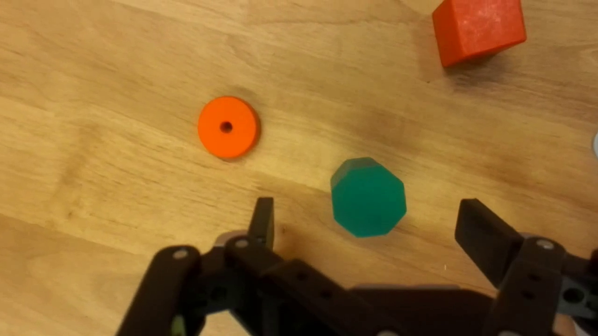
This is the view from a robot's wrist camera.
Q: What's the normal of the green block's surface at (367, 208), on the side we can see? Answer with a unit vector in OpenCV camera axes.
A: [-0.09, 0.29, -0.95]
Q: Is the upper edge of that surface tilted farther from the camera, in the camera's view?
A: no
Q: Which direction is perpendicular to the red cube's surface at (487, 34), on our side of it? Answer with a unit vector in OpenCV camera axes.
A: [-0.08, 0.13, -0.99]
